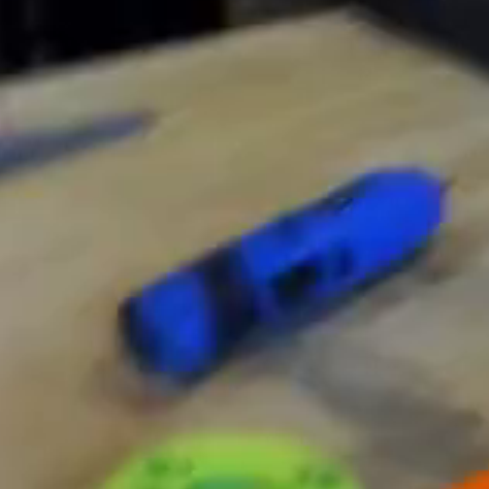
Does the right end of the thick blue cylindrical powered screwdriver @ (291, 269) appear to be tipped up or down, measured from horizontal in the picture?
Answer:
up
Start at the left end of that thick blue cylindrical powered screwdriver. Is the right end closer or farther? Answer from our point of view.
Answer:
farther
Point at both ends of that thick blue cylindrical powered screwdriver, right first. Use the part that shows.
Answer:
(446, 188) and (129, 354)
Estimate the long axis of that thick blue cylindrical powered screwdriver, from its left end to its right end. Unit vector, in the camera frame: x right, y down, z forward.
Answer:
[0.72, -0.37, 0.59]
